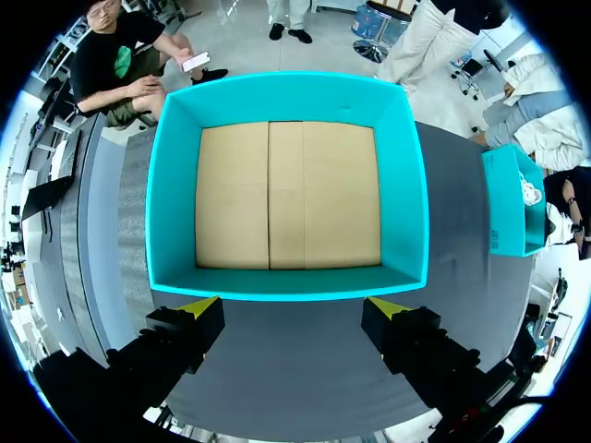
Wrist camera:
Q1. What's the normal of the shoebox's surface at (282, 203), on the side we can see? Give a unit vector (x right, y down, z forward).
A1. (0.02, -0.03, -1.00)

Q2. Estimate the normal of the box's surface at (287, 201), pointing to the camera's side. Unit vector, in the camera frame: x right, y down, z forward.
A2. (0.02, -0.03, -1.00)

